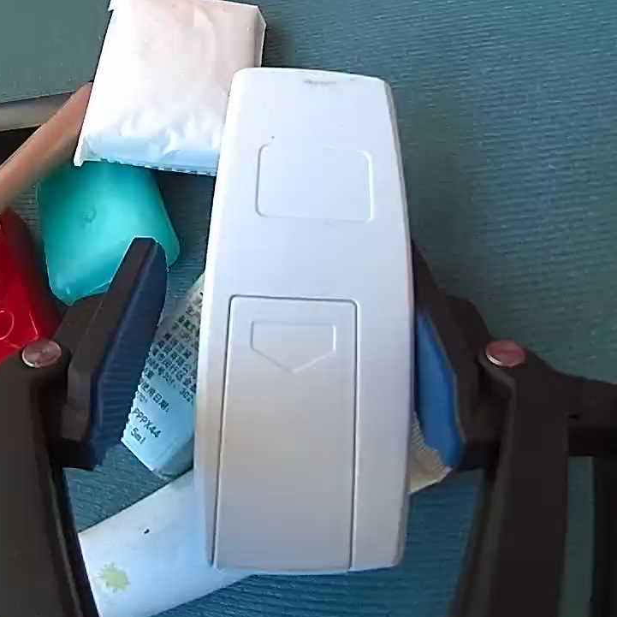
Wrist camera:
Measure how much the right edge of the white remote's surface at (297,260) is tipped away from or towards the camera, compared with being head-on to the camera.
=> 0°
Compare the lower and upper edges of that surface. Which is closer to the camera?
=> The lower edge
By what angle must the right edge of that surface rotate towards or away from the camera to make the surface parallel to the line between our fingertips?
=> Turn it away from the camera by 2°
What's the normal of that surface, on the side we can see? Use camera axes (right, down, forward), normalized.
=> (0.02, -0.36, -0.93)
